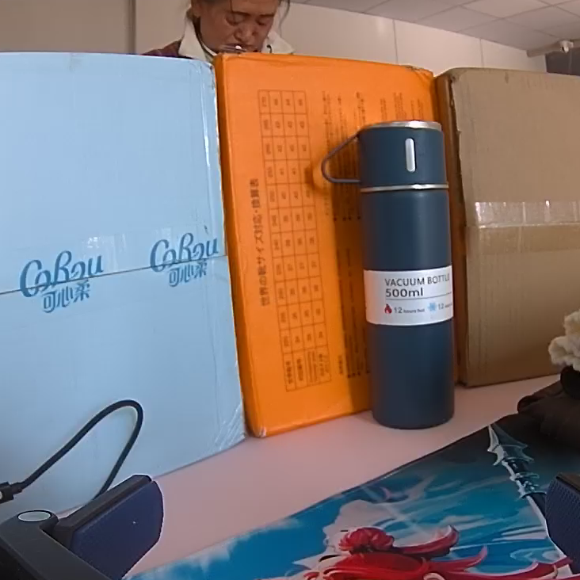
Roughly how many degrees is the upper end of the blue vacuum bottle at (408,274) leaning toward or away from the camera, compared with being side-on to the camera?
7 deg toward

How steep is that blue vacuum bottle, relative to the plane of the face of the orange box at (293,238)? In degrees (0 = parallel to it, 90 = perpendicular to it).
2 deg

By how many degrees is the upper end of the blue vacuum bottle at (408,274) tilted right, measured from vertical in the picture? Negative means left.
-3

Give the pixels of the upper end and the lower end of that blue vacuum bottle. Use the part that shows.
(400,121) and (414,428)

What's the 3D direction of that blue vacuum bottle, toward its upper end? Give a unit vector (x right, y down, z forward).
x=-0.07, y=-0.99, z=-0.12

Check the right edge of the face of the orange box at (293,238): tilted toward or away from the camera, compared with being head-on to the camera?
away

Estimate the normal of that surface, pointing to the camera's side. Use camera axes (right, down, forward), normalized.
x=0.44, y=0.04, z=-0.89

